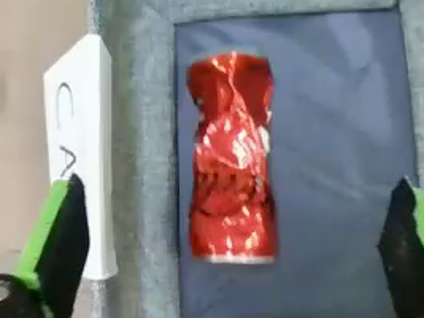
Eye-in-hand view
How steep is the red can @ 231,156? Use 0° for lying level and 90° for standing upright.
1°

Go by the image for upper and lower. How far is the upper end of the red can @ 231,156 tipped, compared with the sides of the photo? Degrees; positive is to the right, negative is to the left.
1

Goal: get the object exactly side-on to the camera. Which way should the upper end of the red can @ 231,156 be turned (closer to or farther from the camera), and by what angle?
Turn it closer to the camera by 8°

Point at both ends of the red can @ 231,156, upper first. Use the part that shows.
232,51 and 230,261

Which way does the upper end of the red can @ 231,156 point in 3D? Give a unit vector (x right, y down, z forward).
(0.02, -0.99, 0.12)

